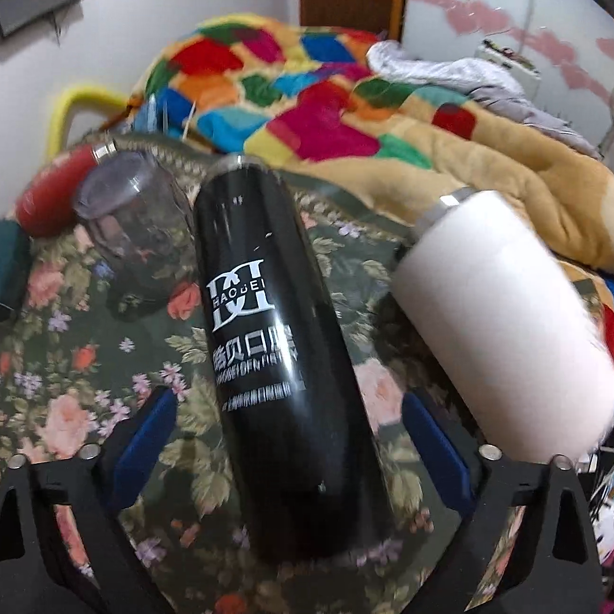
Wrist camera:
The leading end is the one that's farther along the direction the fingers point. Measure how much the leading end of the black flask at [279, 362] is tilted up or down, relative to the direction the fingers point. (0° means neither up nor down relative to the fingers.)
Up by 51 deg

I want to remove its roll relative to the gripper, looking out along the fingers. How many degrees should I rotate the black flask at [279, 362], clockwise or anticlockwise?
Turn it clockwise by 16 deg

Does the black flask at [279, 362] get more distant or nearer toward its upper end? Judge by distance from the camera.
More distant

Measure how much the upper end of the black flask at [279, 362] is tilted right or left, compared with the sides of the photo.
Left by 13 deg

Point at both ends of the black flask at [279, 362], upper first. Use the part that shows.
[237, 158] and [327, 560]

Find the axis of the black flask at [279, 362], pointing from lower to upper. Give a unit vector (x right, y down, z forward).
(-0.24, -0.88, 0.40)

